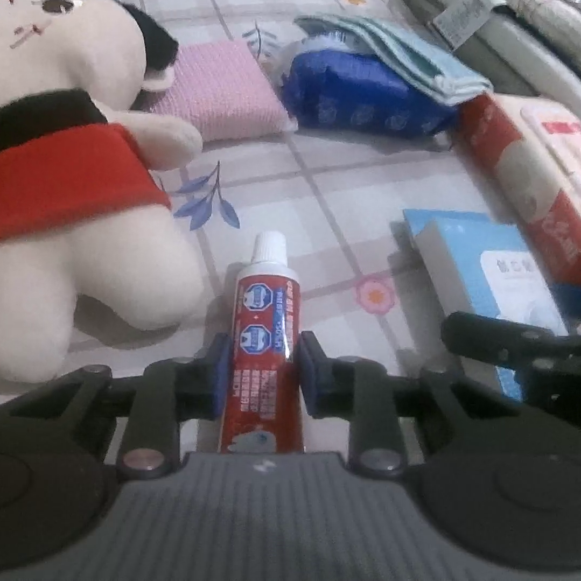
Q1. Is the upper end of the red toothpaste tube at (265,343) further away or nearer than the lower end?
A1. further away

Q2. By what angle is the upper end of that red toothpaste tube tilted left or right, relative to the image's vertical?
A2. 2 deg right

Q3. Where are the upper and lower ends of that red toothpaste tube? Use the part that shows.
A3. (268,231) and (261,454)

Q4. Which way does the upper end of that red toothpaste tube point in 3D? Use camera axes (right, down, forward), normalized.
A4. (-0.01, -0.82, 0.57)

